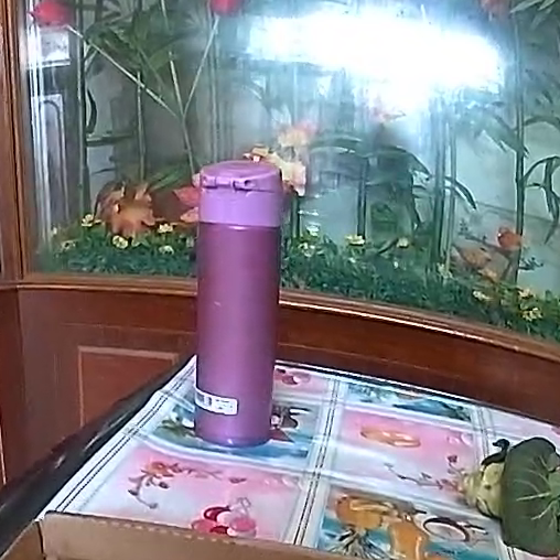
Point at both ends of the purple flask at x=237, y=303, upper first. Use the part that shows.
x=240, y=160 and x=230, y=446
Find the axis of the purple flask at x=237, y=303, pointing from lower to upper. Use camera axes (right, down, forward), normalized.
(0.08, -0.99, -0.13)
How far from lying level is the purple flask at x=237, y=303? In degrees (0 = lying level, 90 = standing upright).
89°
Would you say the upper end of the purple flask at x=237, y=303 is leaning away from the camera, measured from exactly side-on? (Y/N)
N
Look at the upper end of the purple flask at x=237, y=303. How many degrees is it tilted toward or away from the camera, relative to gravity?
0°
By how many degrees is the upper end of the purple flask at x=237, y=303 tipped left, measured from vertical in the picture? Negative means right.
-2
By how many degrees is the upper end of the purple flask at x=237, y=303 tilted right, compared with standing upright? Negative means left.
-1
